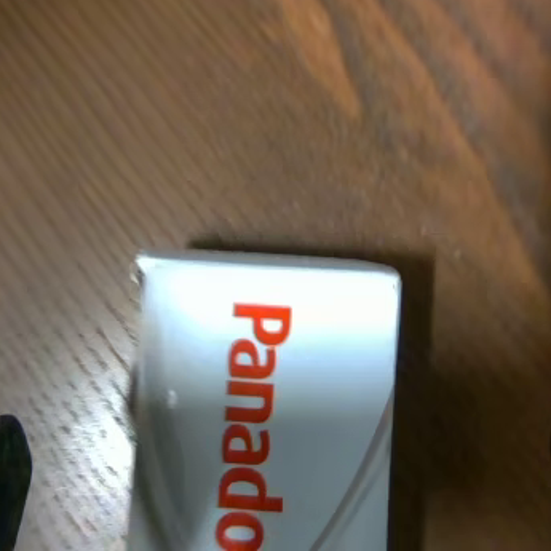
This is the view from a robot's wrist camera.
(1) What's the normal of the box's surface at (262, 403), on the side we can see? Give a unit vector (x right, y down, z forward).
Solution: x=-0.07, y=-0.11, z=-0.99
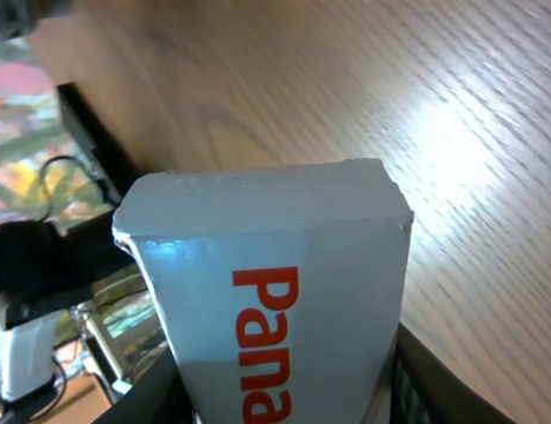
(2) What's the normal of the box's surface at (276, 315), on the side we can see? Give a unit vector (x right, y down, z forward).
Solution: x=0.04, y=0.38, z=-0.92
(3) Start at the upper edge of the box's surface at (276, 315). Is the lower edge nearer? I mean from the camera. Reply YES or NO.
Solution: NO
